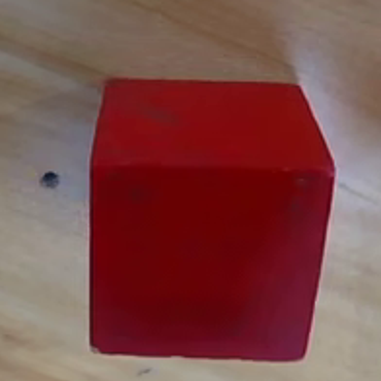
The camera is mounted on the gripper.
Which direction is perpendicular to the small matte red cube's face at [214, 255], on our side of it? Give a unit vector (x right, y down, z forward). x=0.03, y=0.46, z=-0.89
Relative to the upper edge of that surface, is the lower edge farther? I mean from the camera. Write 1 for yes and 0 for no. 1
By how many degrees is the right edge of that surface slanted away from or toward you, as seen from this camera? away by 4 degrees
